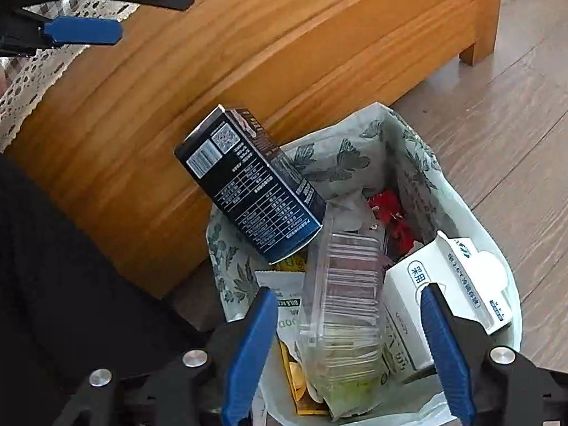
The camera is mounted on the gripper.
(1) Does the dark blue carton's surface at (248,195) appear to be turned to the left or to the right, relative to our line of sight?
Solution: left
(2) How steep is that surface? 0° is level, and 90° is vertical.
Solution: 46 degrees
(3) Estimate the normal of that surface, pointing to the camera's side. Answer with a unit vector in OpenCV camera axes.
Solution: [-0.22, 0.36, -0.91]
